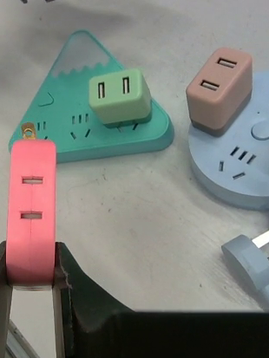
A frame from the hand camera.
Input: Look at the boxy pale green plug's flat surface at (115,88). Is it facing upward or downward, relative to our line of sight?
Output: up
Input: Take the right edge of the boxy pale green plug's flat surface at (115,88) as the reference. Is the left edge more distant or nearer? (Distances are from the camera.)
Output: more distant
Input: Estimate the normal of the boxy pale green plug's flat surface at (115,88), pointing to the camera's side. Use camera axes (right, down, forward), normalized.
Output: (-0.20, -0.18, -0.96)
